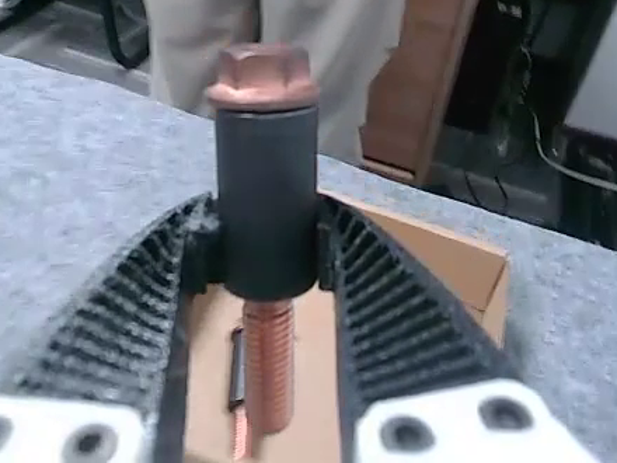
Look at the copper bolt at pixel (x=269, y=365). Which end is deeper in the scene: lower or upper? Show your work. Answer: Ends: upper (x=266, y=301); lower (x=272, y=433)
Axis, lower to upper (right, down, forward): (-0.01, -0.84, -0.54)
Result: lower
